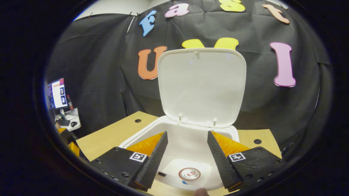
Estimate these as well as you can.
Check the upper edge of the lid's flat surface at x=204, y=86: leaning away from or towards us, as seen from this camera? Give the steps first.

Normal (right, down, forward): (-0.49, 0.35, -0.80)
Result: Towards us

